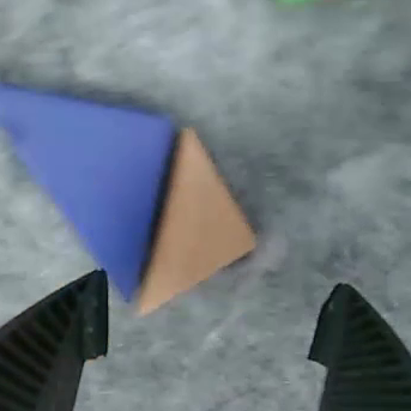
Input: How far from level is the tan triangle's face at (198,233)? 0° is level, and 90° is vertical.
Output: 2 degrees
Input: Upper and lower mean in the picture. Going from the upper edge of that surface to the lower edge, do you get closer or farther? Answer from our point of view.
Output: farther
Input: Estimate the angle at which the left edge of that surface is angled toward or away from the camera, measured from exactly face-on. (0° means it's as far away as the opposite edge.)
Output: 8 degrees toward the camera
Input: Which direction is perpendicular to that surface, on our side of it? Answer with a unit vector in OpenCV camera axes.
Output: (0.14, 0.30, -0.94)
